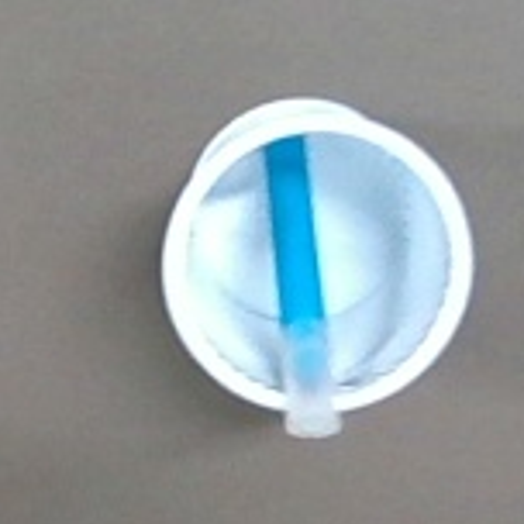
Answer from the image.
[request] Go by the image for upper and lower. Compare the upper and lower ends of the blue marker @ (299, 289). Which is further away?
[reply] upper
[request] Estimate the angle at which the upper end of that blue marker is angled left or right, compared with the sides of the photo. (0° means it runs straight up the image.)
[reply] 6° left
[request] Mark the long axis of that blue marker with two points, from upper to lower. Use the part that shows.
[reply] (284, 139) and (314, 437)
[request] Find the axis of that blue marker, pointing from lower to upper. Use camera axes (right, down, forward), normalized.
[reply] [-0.06, -0.76, 0.65]
